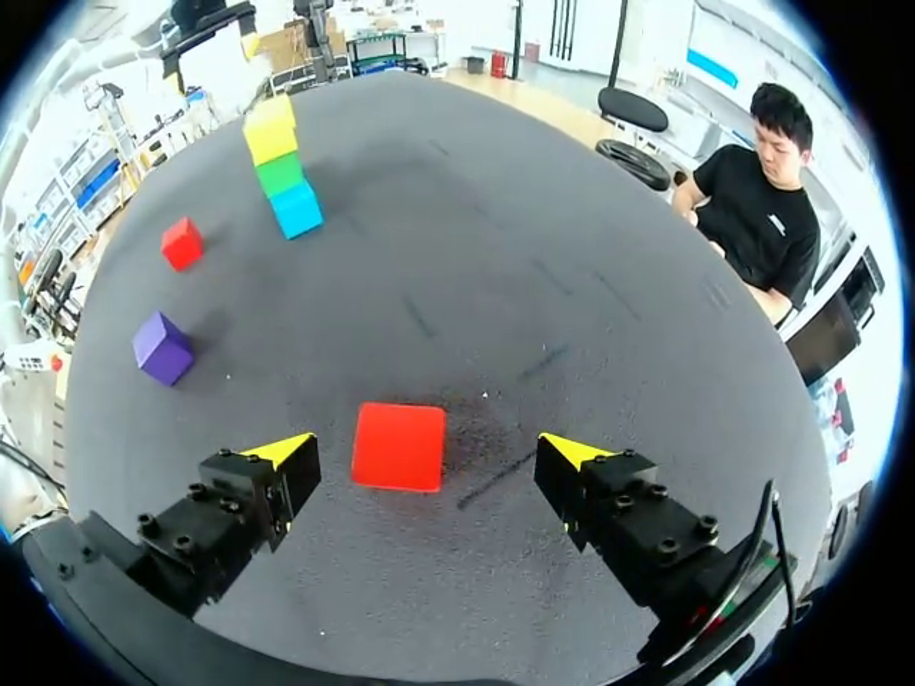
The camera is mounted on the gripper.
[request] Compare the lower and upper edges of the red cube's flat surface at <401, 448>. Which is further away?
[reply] The upper edge.
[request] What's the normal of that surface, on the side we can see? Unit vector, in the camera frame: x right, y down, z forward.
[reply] x=0.04, y=-0.47, z=-0.88
